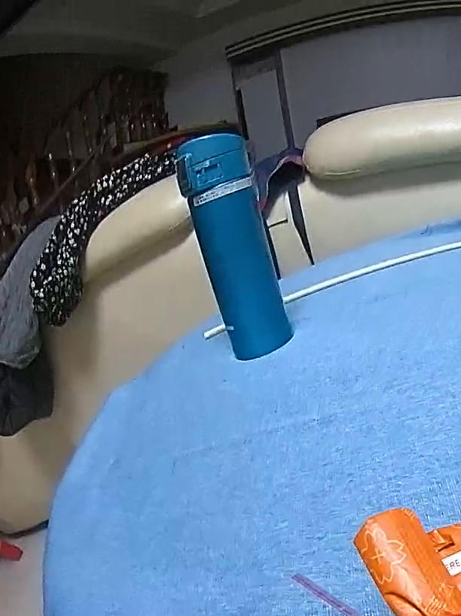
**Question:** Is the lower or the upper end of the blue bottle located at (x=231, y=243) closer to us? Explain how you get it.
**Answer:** Ends: lower (x=269, y=353); upper (x=202, y=135)
Axis, upper to lower (right, down, forward): x=0.38, y=0.89, z=0.26
Result: the upper end

